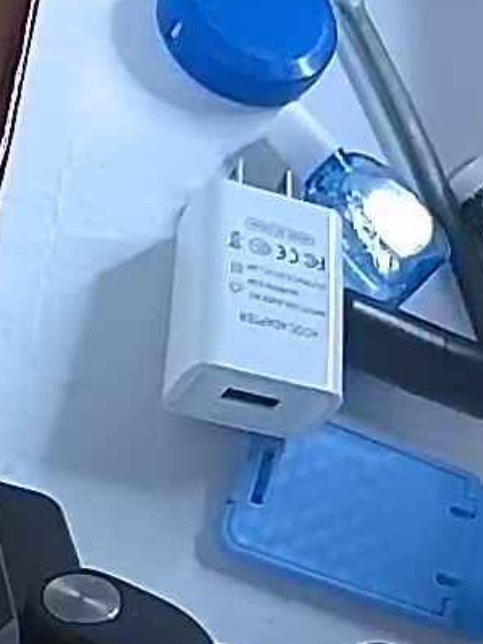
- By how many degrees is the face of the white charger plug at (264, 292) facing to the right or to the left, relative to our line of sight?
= 24 deg right.
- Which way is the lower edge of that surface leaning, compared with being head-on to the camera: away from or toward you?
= Toward.
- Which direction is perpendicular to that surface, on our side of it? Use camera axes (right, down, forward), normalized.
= [0.35, -0.44, -0.83]
